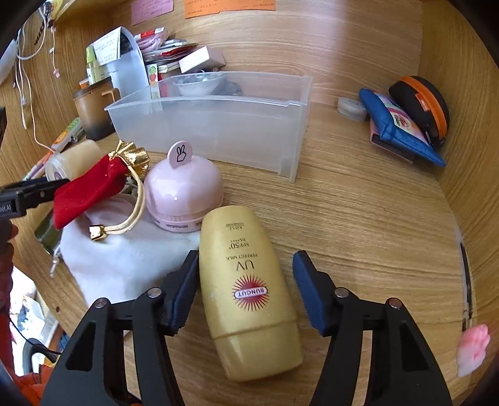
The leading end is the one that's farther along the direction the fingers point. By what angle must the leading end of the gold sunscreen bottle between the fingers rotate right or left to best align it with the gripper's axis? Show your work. Ends: upper (226,206); lower (267,376)
Axis, lower to upper (right, down, forward): (-0.22, -0.73, 0.64)
Fingers: (-0.02, -0.23, 0.97)
Result: turn it 15° right
